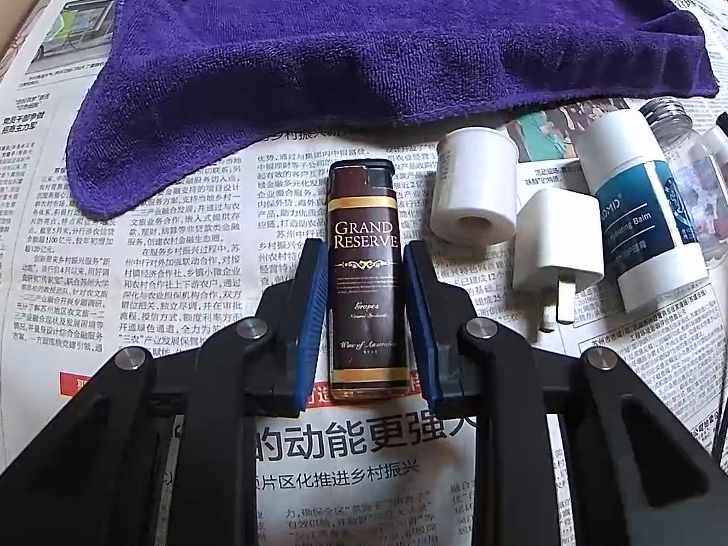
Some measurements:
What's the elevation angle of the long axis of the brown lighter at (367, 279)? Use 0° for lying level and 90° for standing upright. 4°
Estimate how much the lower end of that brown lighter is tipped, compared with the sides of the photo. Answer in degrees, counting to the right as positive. 1
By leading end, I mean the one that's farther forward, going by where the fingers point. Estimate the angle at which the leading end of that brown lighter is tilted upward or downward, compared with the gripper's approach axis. up by 43°
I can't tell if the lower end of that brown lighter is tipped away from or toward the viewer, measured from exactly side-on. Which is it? toward
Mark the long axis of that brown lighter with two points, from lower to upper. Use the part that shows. (369, 399) and (364, 159)
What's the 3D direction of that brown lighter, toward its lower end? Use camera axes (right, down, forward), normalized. x=0.02, y=0.97, z=-0.25
